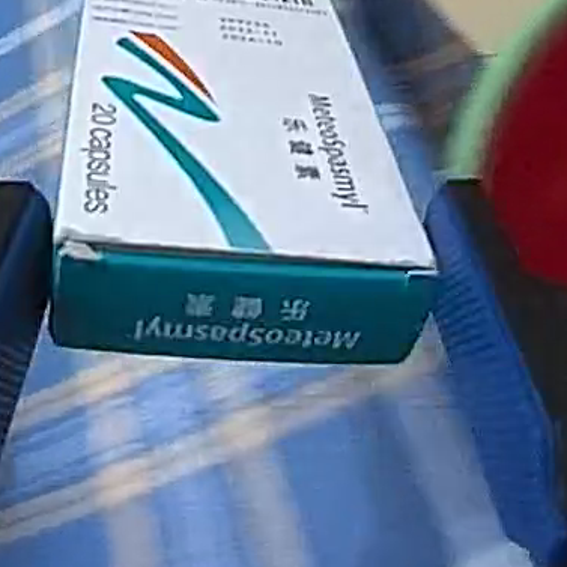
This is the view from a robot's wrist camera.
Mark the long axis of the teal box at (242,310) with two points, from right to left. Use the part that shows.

(434,317) and (51,293)

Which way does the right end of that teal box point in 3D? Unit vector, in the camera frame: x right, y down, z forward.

(0.98, 0.06, 0.20)

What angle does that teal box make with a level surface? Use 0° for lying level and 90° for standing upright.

34 degrees

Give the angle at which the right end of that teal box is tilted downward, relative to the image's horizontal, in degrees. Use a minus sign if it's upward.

4

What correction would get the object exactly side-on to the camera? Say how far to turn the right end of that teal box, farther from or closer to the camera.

turn it 10 degrees closer to the camera

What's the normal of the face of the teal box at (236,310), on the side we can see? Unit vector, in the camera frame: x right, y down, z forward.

(0.12, 0.64, -0.76)

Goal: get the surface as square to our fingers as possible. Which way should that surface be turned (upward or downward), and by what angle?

turn it 5 degrees up

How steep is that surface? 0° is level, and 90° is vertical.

76 degrees

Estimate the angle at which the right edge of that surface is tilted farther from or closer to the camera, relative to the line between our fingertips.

4 degrees farther

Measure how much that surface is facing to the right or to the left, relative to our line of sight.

6 degrees right

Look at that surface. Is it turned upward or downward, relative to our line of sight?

down

